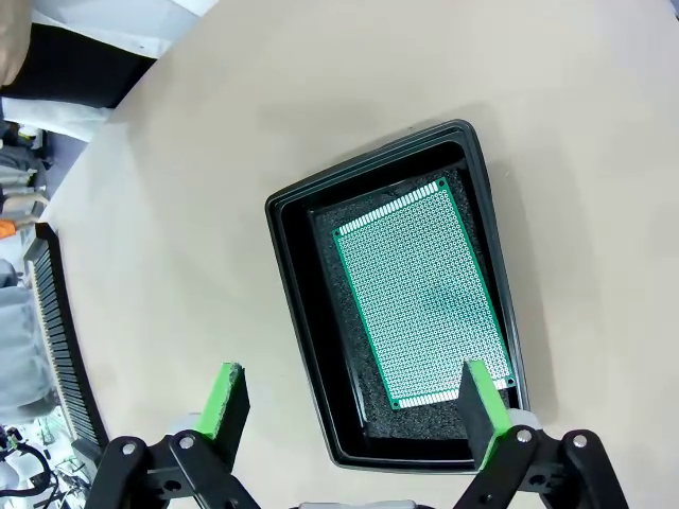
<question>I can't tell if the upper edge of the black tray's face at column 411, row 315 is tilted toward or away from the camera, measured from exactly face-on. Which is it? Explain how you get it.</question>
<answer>Normal (right, down, forward): [-0.53, 0.12, -0.84]
Result: Toward the camera.</answer>
